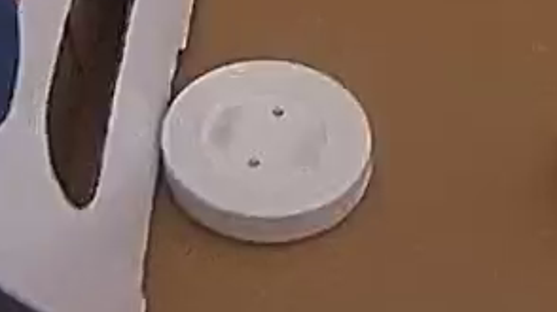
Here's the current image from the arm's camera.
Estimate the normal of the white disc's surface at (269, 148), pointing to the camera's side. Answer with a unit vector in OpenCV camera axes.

(-0.01, -0.60, -0.80)

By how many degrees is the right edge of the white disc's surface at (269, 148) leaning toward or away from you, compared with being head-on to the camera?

1° toward.

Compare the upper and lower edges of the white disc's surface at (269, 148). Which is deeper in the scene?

Upper.

